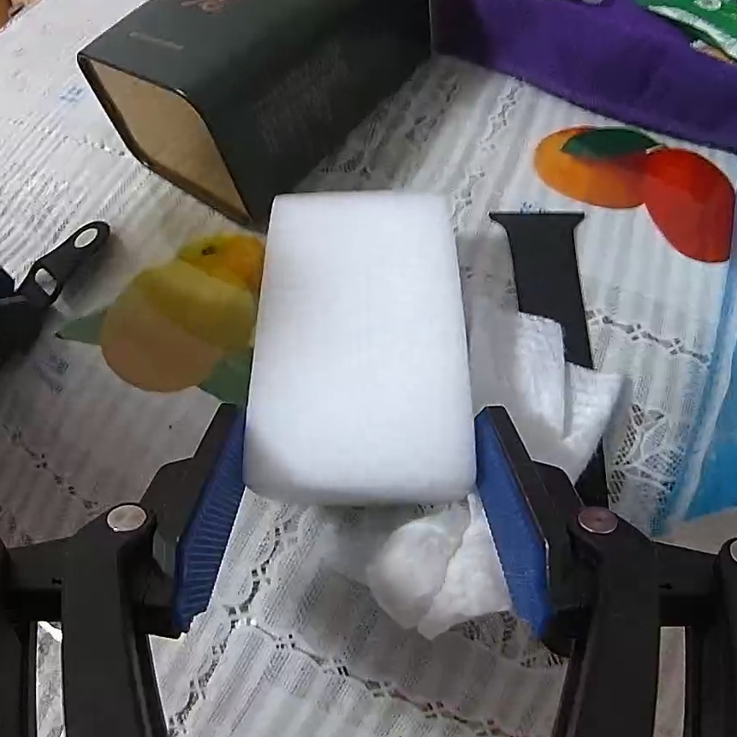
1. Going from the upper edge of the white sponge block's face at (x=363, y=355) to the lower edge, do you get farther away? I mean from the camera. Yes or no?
no
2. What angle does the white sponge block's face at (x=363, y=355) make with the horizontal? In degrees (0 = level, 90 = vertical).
3 deg
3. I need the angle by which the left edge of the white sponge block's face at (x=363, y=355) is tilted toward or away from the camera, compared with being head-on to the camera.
away from the camera by 4 deg
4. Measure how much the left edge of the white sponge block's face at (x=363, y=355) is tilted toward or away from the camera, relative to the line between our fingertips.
away from the camera by 4 deg
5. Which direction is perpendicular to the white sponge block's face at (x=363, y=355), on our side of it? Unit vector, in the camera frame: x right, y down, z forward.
(-0.06, -0.35, -0.93)
